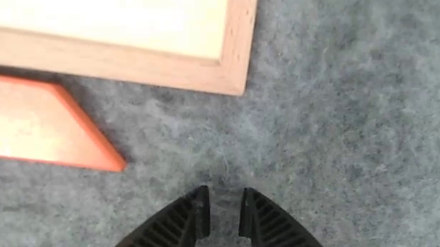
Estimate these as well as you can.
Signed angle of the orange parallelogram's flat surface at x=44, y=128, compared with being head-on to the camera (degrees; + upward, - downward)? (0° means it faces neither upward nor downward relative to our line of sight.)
-9

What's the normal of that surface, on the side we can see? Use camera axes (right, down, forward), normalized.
x=0.10, y=0.13, z=-0.99

